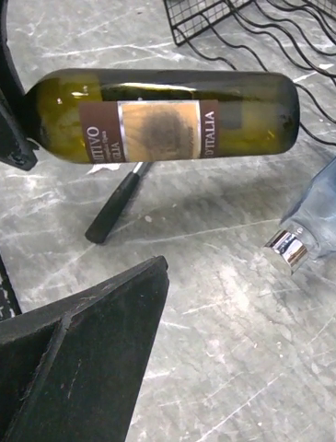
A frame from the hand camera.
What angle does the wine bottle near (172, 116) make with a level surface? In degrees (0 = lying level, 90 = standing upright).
9 degrees
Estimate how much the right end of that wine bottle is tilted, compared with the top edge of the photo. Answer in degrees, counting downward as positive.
0
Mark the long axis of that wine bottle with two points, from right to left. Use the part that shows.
(299, 115) and (20, 117)
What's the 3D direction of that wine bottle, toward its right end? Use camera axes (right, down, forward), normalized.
[1.00, -0.08, -0.02]
